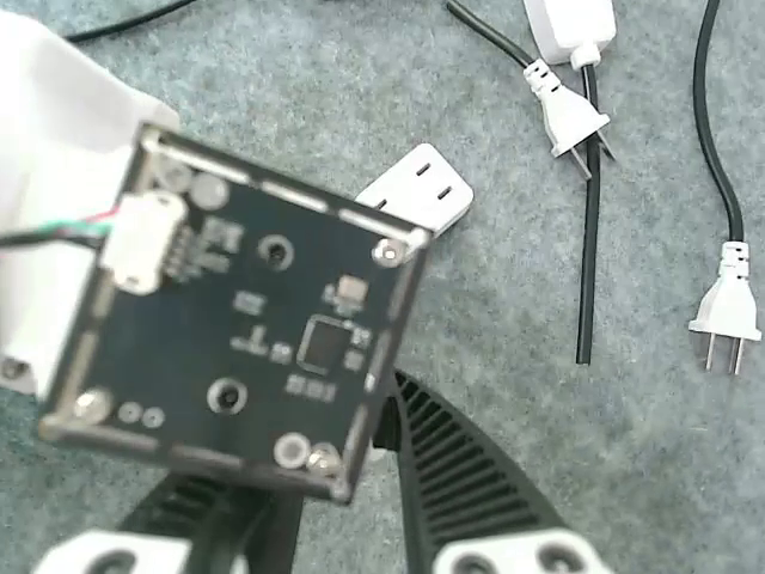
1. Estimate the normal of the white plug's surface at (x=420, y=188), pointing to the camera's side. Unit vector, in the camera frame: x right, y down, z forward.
[0.06, -0.18, -0.98]
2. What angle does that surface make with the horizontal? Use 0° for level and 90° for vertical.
3 degrees.
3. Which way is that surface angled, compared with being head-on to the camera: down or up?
Up.
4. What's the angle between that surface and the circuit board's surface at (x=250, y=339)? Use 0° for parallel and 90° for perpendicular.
15 degrees.
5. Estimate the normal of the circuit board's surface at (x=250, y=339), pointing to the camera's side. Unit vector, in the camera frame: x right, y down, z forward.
[0.20, 0.03, -0.98]
